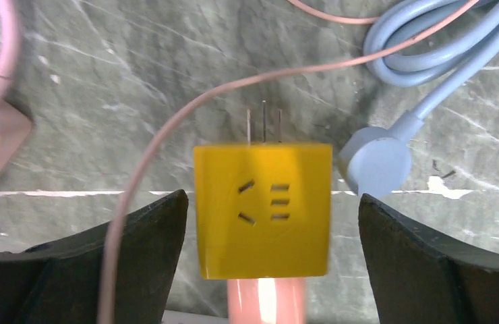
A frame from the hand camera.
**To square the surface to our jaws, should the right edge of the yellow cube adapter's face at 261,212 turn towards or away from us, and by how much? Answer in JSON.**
{"turn": "towards", "degrees": 5}

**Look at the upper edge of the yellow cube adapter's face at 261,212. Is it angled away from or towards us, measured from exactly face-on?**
Towards

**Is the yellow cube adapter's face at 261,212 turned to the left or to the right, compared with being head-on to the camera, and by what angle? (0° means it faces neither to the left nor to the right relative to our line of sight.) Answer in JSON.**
{"direction": "none", "degrees": 0}

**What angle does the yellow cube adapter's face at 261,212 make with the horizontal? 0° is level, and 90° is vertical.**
5°

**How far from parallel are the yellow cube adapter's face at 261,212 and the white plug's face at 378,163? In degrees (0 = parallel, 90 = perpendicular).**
9°

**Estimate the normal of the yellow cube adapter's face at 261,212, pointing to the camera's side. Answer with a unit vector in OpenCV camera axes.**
x=-0.04, y=0.20, z=-0.98

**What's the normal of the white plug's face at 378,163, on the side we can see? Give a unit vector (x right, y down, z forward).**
x=-0.03, y=0.36, z=-0.93

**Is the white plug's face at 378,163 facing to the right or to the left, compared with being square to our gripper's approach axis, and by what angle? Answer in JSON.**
{"direction": "right", "degrees": 6}

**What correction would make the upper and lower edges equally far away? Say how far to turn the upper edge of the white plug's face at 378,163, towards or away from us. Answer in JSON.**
{"turn": "away", "degrees": 23}

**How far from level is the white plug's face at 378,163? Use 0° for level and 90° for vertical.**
5°

